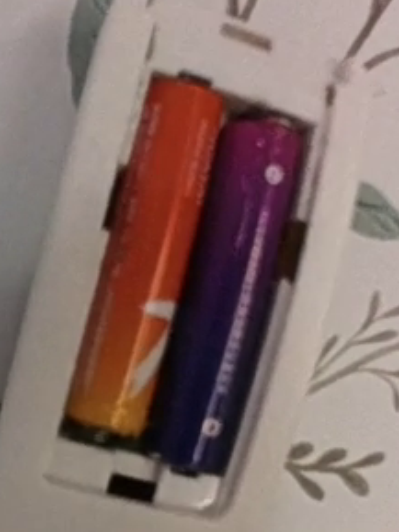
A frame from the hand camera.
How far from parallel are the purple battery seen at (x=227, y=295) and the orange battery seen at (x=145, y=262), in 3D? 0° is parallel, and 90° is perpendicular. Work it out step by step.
Ends: upper (x=265, y=116); lower (x=182, y=471)
Axis, lower to upper (right, down, forward): (0.23, -0.97, 0.08)
Other ends: upper (x=190, y=81); lower (x=96, y=442)
Other axis, lower to upper: (0.26, -0.96, 0.08)
Result: 2°
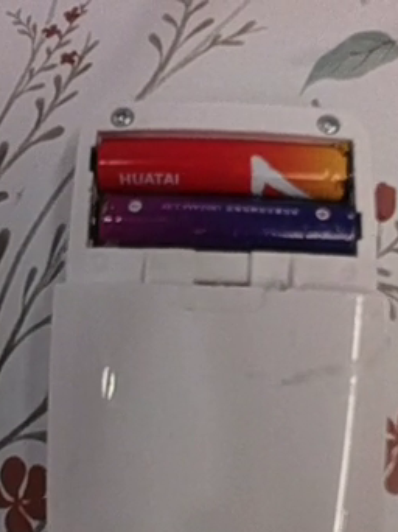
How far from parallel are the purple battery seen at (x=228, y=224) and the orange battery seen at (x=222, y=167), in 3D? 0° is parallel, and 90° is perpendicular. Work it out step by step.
Ends: right (x=359, y=234); left (x=95, y=220)
Axis, left to right (right, down, forward): (1.00, 0.05, -0.06)
Other ends: right (x=349, y=172); left (x=94, y=169)
Other axis, left to right: (1.00, 0.00, 0.00)
Result: 4°
